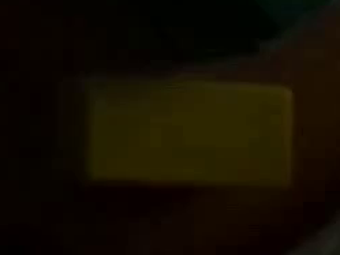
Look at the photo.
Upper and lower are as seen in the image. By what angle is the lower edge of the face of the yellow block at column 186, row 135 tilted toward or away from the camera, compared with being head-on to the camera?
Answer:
0 degrees
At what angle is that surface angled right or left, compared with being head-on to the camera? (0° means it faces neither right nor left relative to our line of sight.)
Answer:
Right by 16 degrees
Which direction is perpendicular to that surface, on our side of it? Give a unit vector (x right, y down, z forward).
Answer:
(0.26, -0.01, -0.96)
